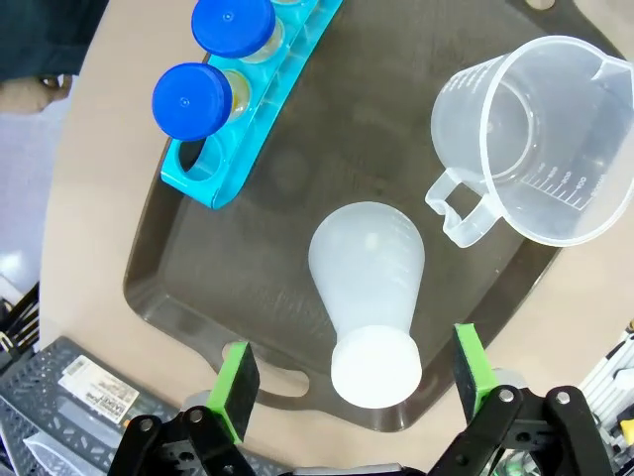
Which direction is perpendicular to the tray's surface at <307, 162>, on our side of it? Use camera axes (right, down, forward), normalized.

(-0.09, 0.34, -0.94)

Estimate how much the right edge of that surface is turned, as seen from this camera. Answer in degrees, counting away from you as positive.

-7

